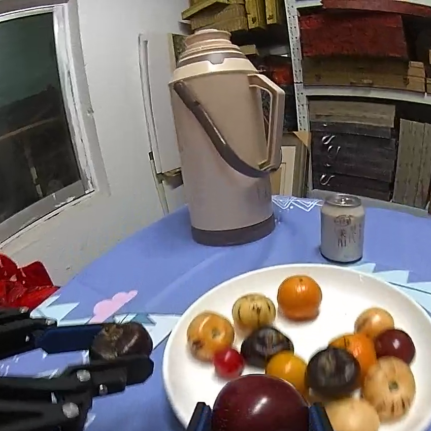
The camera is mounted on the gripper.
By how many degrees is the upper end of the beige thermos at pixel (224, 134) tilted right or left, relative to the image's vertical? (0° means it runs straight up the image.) 3° left
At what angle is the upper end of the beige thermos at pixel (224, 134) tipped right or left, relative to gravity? 4° right
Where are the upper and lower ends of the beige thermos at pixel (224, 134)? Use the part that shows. (219, 26) and (231, 245)
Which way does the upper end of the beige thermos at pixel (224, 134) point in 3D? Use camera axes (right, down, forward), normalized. x=-0.09, y=-0.95, z=-0.30
